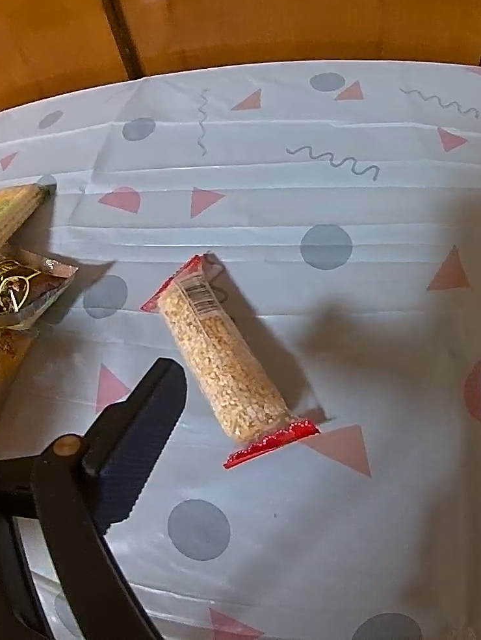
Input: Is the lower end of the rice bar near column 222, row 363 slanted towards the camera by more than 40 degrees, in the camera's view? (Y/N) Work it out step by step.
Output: Ends: lower column 278, row 456; upper column 172, row 266
Axis, upper to lower (right, down, forward): [0.45, 0.77, -0.45]
Result: N
